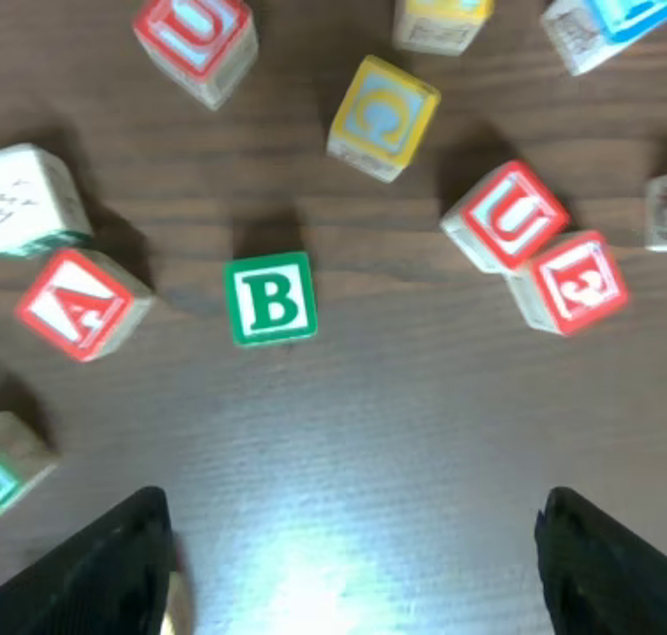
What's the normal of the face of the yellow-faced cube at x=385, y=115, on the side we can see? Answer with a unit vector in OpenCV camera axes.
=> [0.05, 0.08, -1.00]
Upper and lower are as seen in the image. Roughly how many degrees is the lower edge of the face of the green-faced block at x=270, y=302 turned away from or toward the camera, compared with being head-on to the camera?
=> away from the camera by 3 degrees
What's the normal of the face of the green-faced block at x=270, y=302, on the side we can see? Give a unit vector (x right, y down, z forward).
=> [0.06, 0.08, -1.00]
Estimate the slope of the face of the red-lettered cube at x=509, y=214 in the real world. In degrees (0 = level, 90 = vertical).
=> 1 degree
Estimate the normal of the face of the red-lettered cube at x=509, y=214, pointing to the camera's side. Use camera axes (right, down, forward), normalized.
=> [0.05, 0.06, -1.00]
